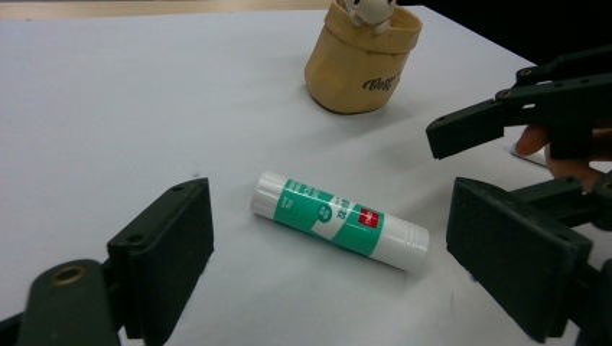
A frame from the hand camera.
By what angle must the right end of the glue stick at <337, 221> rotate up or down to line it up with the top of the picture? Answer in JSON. {"turn": "up", "degrees": 20}
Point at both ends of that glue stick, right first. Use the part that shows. <425, 253> and <255, 190>
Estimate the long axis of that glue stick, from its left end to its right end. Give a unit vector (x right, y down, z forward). (0.94, 0.34, -0.09)
